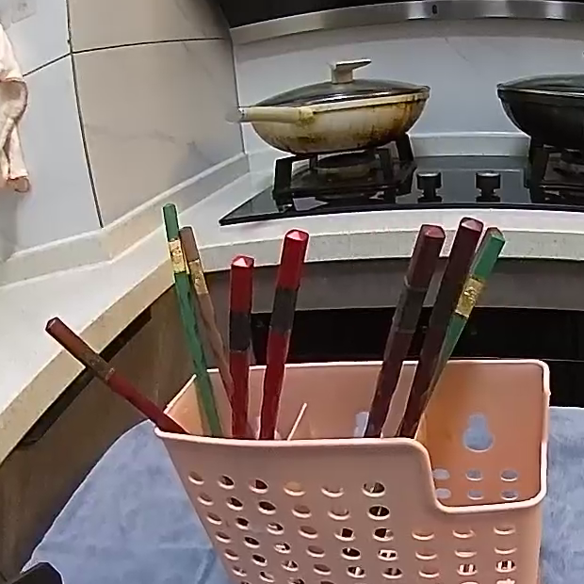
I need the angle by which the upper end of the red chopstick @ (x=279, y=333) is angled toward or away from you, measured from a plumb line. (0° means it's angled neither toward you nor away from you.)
toward me by 15°

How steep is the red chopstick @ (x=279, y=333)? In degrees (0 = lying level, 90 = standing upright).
68°

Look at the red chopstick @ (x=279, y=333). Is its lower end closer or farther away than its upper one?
farther away

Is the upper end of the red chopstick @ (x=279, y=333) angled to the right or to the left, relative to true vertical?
to the right

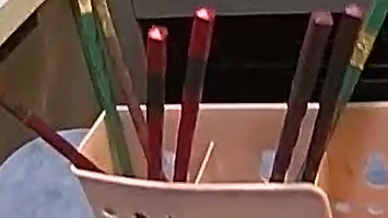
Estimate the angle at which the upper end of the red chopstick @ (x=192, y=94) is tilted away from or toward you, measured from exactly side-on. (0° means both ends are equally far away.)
toward me by 43°

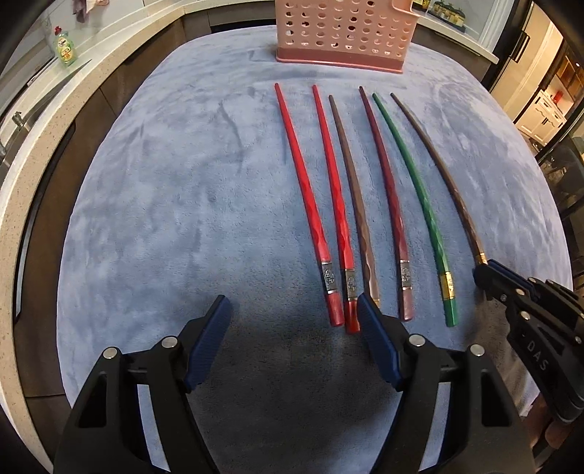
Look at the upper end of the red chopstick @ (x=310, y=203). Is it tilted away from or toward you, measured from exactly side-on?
away from me

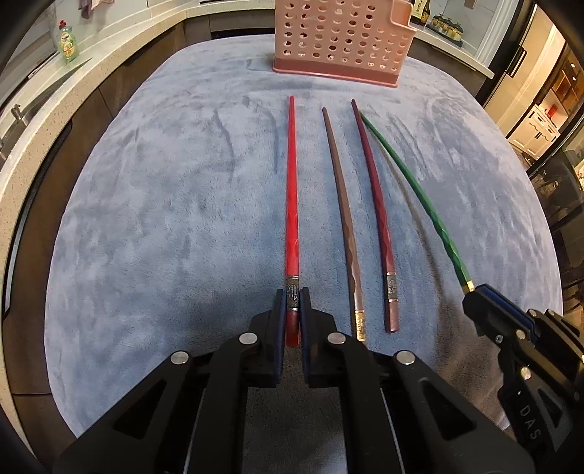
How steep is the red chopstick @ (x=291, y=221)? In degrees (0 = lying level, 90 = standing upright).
1°

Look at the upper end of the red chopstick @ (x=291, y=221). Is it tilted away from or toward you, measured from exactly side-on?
away from me

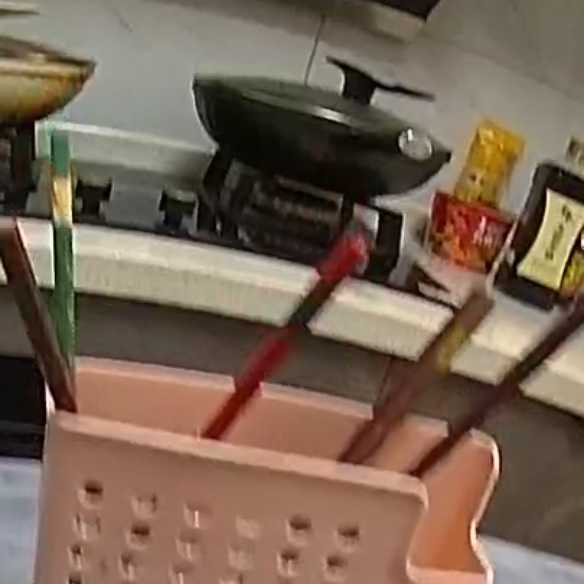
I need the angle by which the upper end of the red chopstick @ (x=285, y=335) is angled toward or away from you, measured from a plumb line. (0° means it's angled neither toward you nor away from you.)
0°

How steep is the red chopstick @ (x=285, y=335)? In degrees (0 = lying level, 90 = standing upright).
71°

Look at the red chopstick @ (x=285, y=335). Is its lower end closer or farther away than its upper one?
farther away

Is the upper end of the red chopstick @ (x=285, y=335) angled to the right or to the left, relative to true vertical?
to the right

